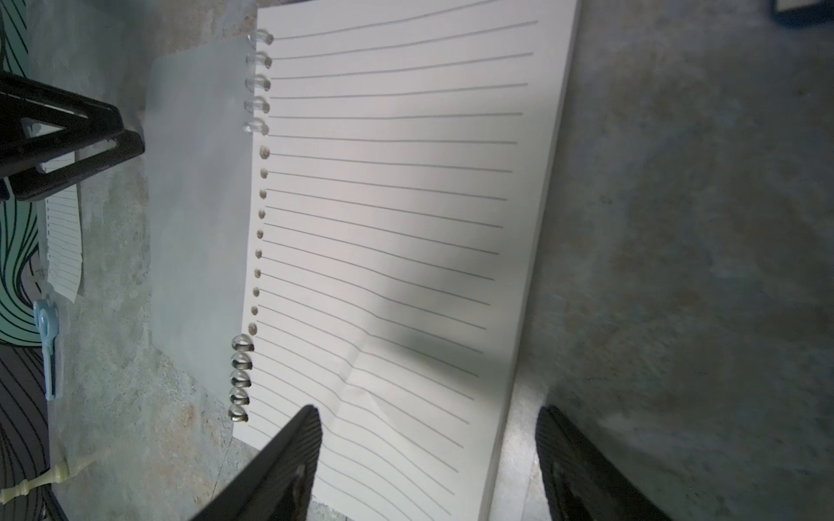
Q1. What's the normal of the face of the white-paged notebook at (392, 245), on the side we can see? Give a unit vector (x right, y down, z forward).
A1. x=-0.49, y=0.07, z=-0.87

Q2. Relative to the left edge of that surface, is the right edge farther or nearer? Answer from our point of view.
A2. Nearer.

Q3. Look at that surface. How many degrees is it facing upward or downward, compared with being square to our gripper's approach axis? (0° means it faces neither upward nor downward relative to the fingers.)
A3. 23° upward.

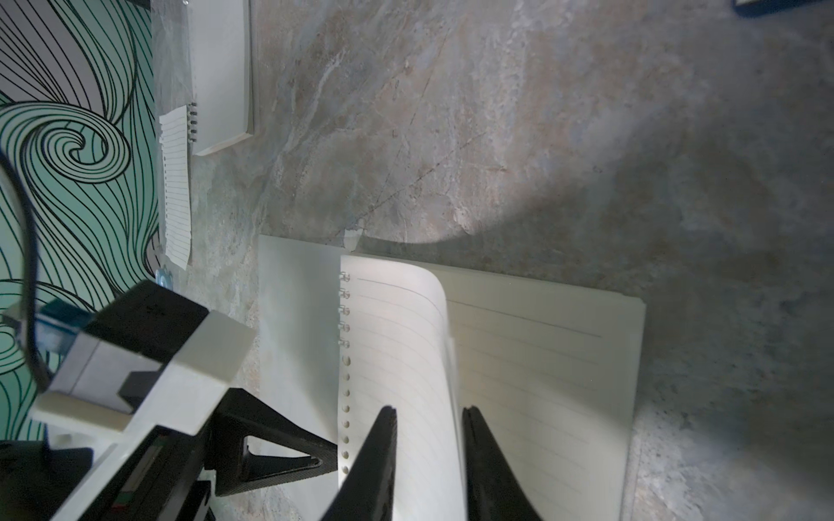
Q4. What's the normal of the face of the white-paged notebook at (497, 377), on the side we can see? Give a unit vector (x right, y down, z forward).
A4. x=-0.58, y=0.06, z=-0.81

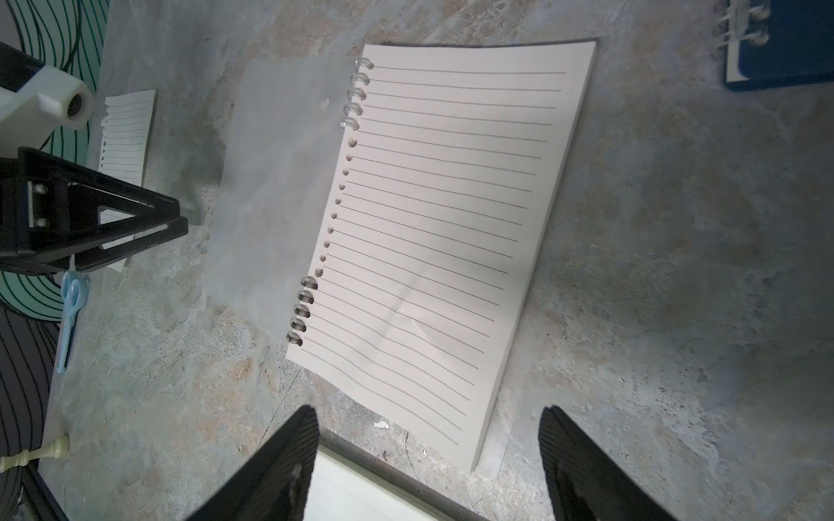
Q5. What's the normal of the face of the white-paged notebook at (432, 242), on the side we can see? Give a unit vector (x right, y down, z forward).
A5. x=-0.45, y=-0.07, z=-0.89

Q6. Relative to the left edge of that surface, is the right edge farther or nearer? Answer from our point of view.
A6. Nearer.

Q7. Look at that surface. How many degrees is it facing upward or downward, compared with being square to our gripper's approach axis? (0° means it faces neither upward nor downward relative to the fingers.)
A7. 32° upward.

